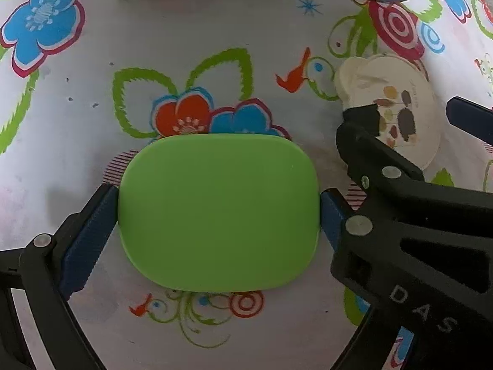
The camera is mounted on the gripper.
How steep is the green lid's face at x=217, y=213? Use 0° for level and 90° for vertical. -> 2 degrees
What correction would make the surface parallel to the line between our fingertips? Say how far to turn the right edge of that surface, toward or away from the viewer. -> Turn it away from the viewer by 1 degree
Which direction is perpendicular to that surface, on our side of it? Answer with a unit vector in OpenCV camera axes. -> (0.11, 0.03, -0.99)
